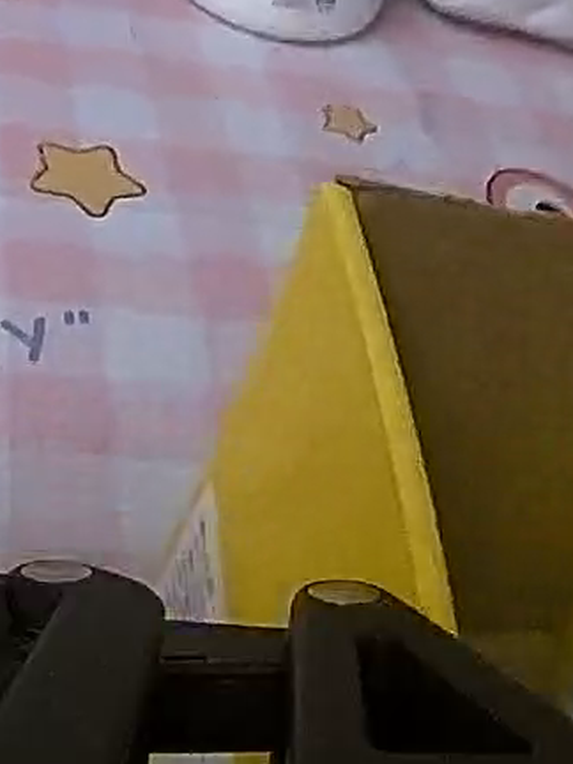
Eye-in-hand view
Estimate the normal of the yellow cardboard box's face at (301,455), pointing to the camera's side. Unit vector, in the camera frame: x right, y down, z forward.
x=-0.93, y=-0.12, z=-0.34
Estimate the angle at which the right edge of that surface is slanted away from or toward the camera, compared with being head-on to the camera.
Toward by 69 degrees.
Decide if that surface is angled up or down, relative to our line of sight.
Up.
